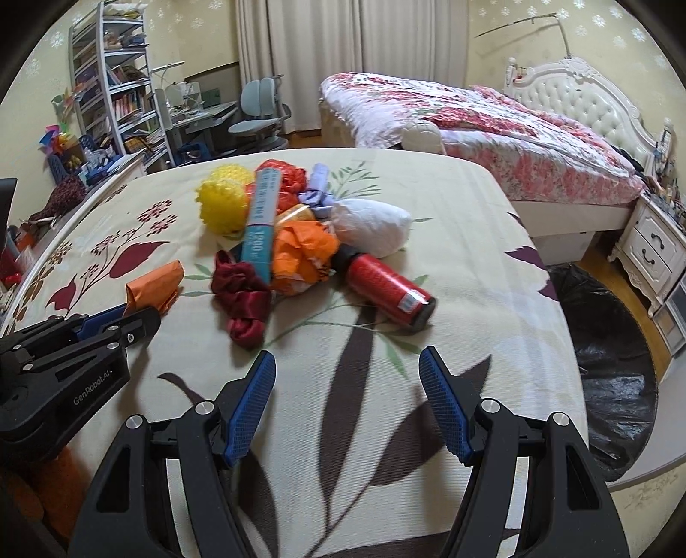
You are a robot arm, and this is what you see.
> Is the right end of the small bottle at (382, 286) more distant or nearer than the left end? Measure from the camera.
nearer
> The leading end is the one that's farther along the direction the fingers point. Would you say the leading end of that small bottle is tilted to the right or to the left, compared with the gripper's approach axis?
left
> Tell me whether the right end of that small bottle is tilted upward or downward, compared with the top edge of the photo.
down
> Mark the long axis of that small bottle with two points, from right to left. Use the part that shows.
(428, 321) and (335, 251)
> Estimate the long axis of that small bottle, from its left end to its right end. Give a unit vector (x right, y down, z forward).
(0.65, 0.52, -0.55)
